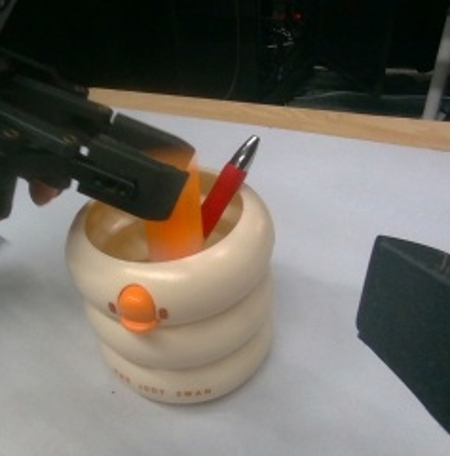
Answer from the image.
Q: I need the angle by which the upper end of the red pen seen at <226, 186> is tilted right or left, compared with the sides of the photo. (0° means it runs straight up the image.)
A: 31 degrees right.
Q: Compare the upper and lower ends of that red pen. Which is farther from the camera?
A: Lower.
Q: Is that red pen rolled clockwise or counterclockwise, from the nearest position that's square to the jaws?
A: Clockwise.
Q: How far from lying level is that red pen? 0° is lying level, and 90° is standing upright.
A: 51 degrees.
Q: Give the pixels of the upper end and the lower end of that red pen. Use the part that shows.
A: <256, 136> and <198, 233>
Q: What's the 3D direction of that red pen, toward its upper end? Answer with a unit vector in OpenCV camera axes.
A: (0.50, -0.83, -0.24)
